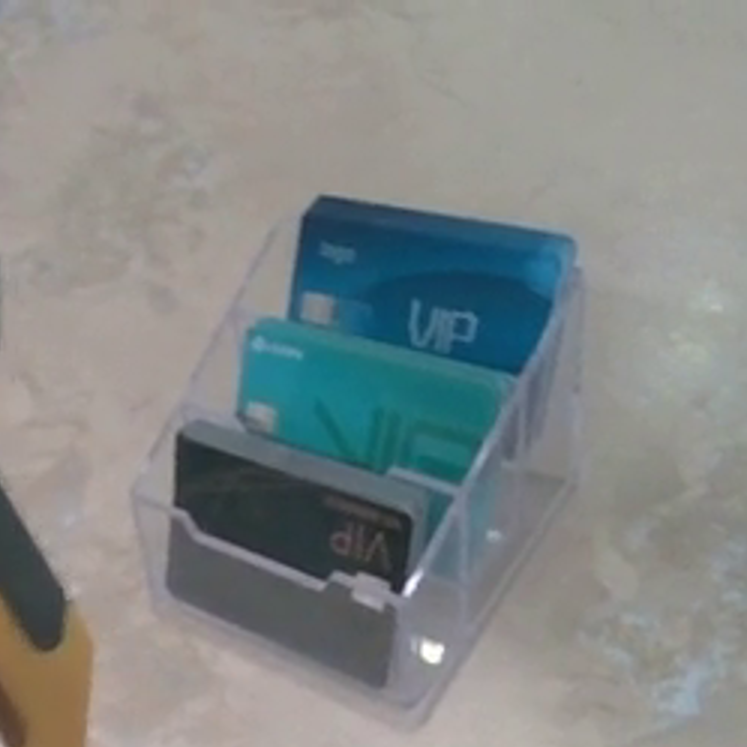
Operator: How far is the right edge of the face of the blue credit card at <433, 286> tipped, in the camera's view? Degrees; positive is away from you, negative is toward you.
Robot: -30
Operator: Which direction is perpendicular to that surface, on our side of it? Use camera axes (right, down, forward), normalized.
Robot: (-0.54, 0.03, -0.84)
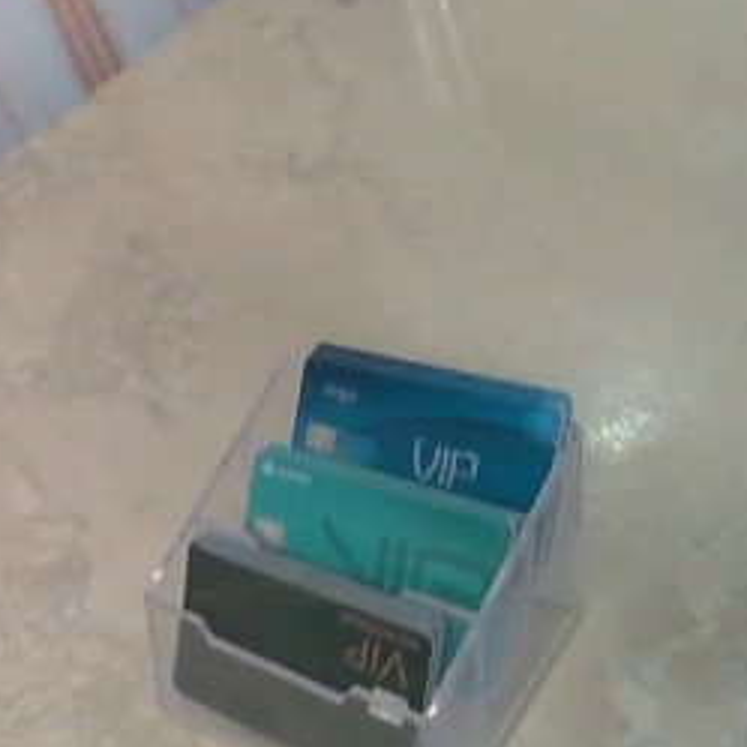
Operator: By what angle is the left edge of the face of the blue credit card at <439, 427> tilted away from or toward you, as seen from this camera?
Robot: 27 degrees away
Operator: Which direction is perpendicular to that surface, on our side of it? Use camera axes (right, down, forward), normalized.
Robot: (-0.49, -0.04, -0.87)
